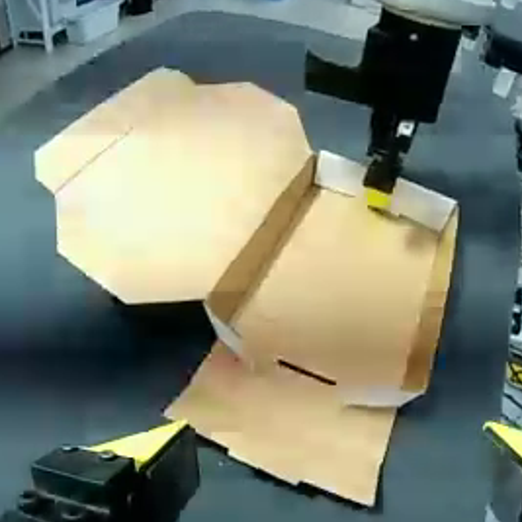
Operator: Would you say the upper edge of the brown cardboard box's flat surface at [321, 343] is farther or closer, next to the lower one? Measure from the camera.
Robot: farther
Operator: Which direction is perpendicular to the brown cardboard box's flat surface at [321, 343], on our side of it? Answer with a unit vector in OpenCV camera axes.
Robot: (0.04, -0.64, -0.77)
